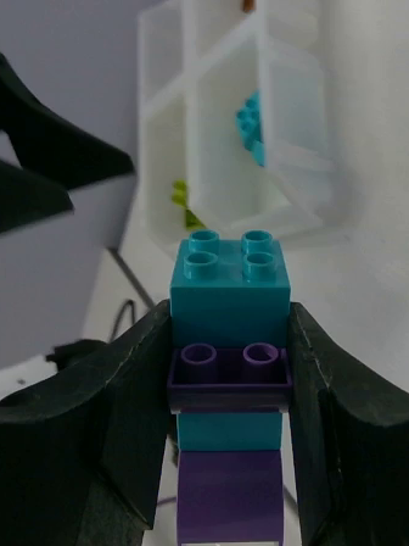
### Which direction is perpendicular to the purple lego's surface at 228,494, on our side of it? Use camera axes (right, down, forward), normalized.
[-0.03, -0.27, -0.96]

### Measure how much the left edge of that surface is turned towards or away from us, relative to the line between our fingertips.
Towards us by 4 degrees.

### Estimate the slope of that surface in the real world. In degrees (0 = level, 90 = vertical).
56 degrees.

